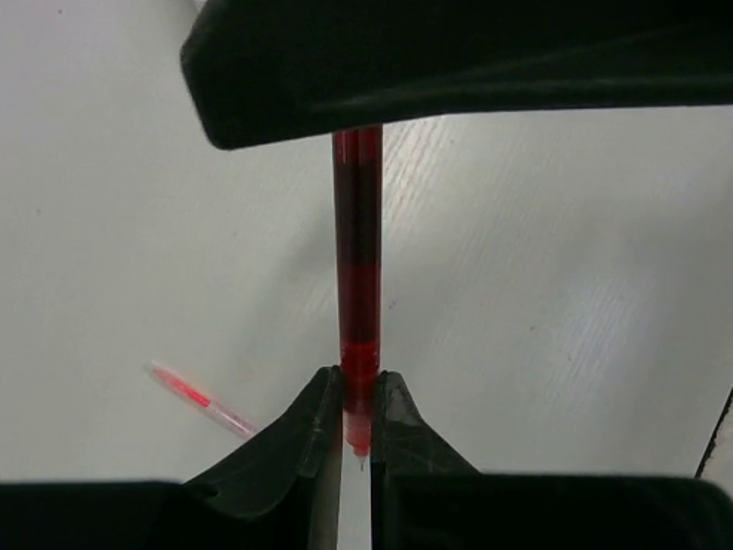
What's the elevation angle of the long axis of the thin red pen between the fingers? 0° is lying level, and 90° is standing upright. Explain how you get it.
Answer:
Ends: upper [359, 125]; lower [358, 456]
Axis, lower to upper (right, down, forward): x=0.01, y=-0.86, z=-0.51
Up: x=0.07, y=-0.13, z=-0.99
Result: 38 deg.
